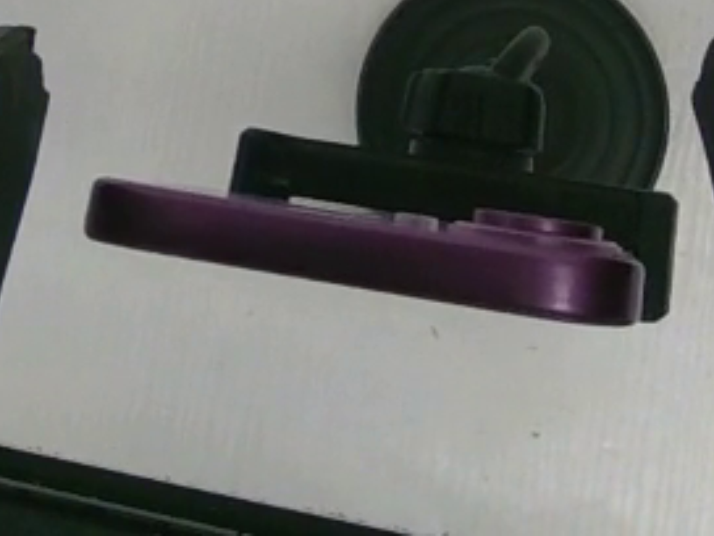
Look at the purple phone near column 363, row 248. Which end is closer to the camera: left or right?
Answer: The right end.
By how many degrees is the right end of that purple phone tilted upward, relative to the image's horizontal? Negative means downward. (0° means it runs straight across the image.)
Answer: -9
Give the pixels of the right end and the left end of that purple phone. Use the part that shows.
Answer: column 642, row 292 and column 88, row 203
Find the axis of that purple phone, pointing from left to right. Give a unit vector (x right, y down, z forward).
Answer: [0.94, 0.15, -0.31]
